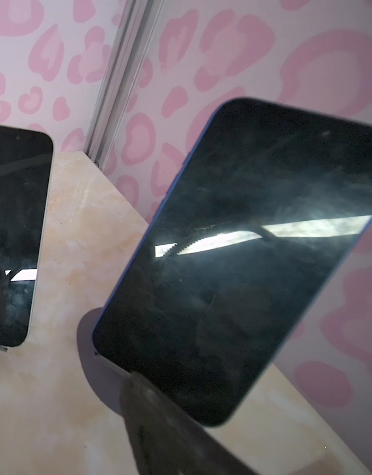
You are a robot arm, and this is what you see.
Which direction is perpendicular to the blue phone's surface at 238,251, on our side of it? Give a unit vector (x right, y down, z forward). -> [0.14, 0.06, -0.99]
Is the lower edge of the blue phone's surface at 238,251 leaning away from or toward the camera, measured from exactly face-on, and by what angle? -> 6 degrees away
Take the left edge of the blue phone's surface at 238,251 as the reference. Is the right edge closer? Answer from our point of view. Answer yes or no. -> No
